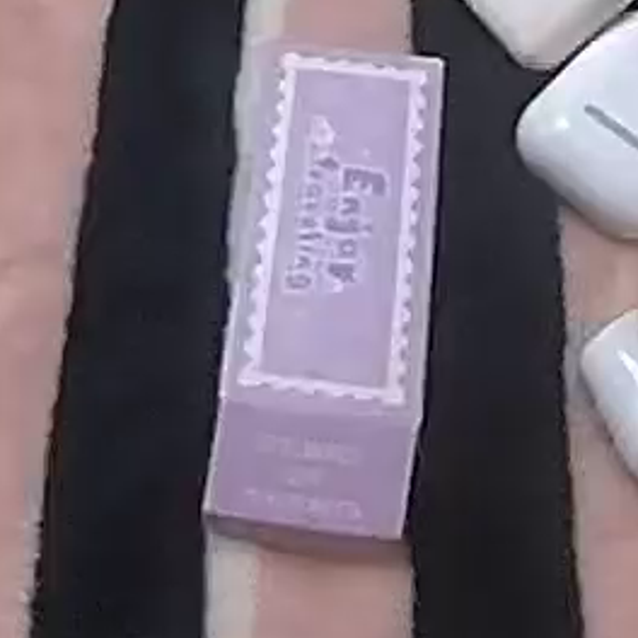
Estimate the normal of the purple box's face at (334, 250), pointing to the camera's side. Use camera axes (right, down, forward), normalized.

[0.10, -0.34, -0.94]

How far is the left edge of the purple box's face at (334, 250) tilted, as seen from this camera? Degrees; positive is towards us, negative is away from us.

7

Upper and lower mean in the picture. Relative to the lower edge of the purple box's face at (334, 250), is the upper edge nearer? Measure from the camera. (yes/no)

no

